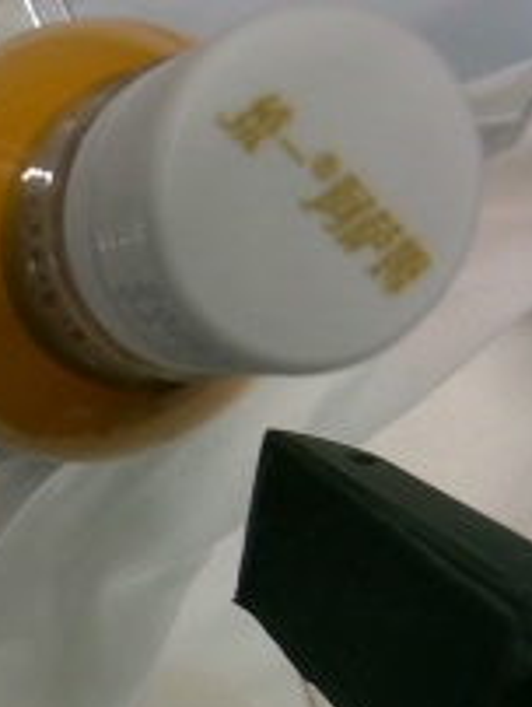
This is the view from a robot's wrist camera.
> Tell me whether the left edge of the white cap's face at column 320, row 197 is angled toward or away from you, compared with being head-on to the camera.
Toward me.
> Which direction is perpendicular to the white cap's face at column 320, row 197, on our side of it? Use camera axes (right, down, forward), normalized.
(0.51, 0.06, -0.86)
